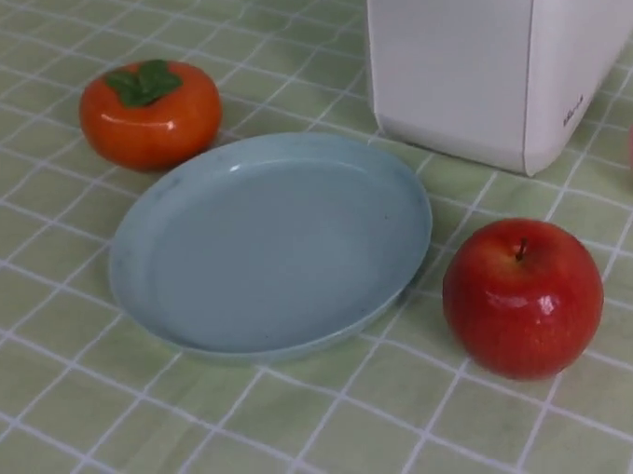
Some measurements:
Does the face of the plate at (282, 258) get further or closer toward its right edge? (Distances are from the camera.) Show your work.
Normal (right, down, forward): x=-0.15, y=-0.69, z=-0.71
Result: closer

